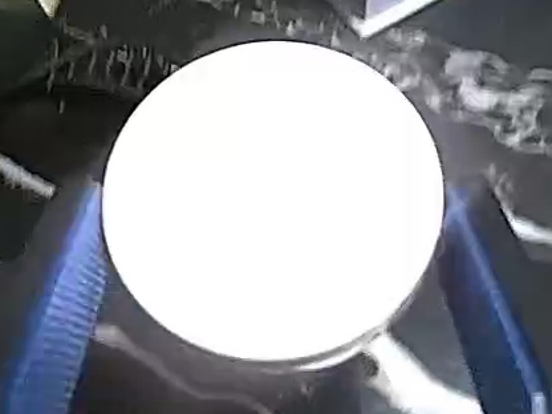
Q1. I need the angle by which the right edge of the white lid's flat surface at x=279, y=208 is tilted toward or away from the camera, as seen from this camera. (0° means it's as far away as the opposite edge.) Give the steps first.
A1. Normal (right, down, forward): [-0.09, -0.31, -0.95]
Result: 5 degrees toward

